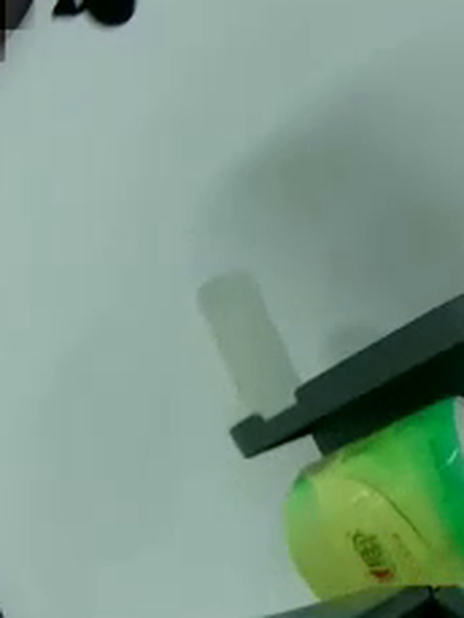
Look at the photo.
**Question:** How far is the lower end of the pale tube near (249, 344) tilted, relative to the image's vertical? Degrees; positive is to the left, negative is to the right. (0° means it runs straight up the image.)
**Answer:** -22

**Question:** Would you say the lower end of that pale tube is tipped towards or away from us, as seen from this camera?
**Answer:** Towards us.

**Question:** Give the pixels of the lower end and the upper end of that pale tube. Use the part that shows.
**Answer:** (278, 412) and (221, 274)

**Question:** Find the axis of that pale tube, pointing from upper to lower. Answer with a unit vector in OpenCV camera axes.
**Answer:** x=0.32, y=0.84, z=-0.45

